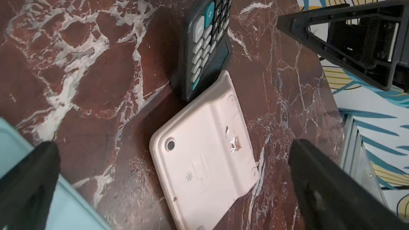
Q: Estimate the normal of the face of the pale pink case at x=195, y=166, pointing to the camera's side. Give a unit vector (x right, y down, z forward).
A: [0.66, 0.21, -0.72]
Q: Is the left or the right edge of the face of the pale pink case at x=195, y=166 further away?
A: right
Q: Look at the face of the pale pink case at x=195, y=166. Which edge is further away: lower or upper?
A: lower
